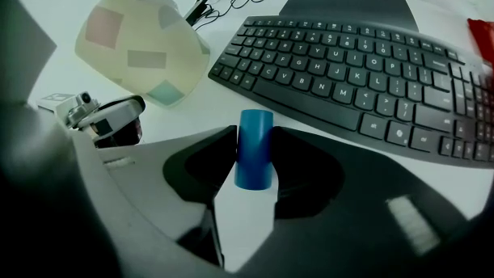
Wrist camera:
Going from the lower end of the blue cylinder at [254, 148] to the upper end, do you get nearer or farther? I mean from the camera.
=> nearer
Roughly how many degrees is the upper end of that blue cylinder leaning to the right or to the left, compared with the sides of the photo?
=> 2° right
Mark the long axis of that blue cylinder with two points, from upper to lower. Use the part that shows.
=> [255, 109] and [253, 190]
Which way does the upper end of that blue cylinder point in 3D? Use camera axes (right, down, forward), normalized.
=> (0.04, -0.99, -0.17)
